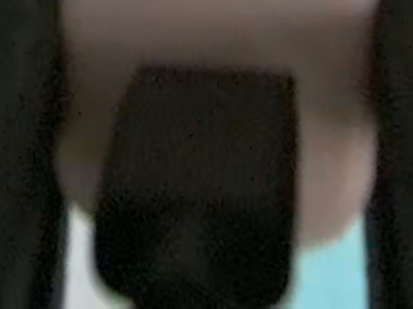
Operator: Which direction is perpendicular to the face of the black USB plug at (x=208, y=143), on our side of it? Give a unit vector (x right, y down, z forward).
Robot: x=0.01, y=-0.79, z=-0.61
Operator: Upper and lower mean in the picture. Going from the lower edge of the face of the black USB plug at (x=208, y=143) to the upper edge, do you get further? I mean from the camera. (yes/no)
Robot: Yes
